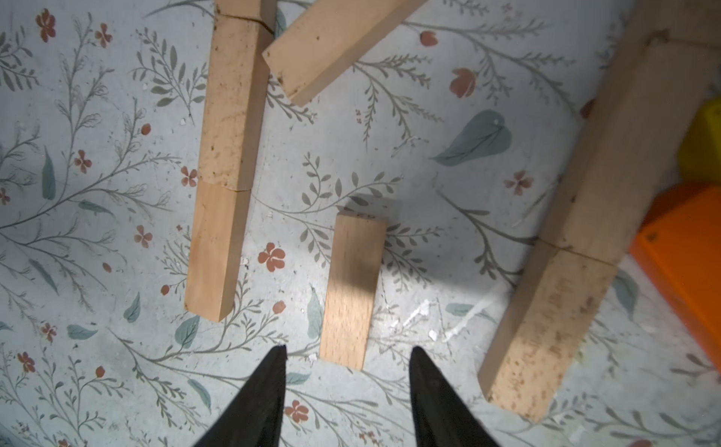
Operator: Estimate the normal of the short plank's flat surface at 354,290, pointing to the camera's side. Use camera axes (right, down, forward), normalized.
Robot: x=-0.17, y=0.18, z=-0.97
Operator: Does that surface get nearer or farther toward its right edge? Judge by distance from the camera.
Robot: Nearer.
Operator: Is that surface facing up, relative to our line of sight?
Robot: No.
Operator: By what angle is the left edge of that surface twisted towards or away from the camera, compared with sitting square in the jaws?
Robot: Away by 12°.
